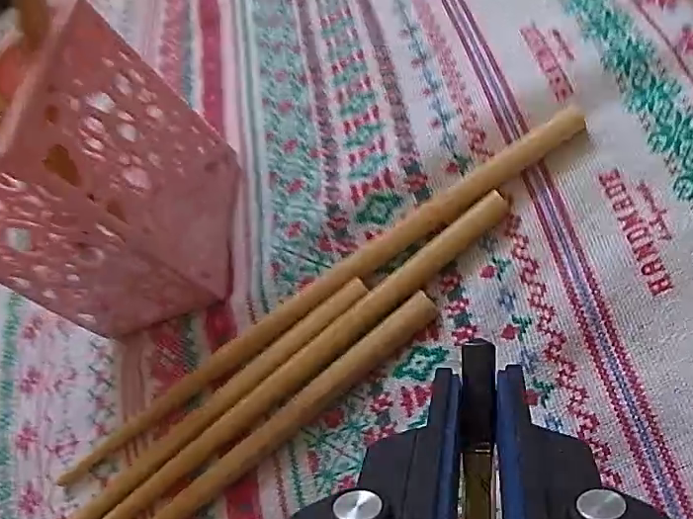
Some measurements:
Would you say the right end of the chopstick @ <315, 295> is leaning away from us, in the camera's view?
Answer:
nope
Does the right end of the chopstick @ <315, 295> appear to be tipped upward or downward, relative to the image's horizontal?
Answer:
upward
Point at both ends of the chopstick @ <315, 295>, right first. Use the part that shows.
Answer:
<581, 113> and <58, 482>
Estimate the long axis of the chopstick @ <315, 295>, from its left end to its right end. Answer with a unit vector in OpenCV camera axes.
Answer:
x=0.80, y=-0.56, z=-0.21
